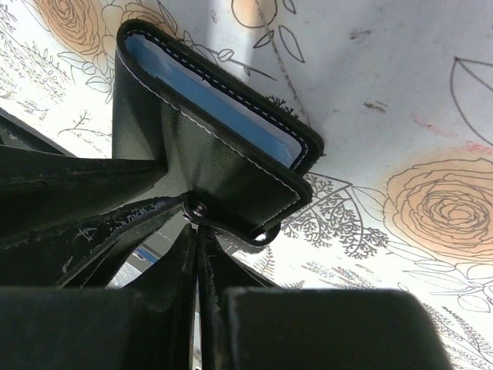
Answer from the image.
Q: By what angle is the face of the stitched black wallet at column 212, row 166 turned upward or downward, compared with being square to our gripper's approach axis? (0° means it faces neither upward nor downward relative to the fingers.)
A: 1 deg downward
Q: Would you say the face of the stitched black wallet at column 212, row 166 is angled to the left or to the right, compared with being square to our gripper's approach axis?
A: to the left
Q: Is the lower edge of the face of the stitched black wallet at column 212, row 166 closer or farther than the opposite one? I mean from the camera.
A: farther
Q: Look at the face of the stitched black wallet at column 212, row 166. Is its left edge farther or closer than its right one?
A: farther
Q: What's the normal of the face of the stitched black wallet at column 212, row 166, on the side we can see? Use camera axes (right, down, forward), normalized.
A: x=-0.46, y=0.65, z=-0.60
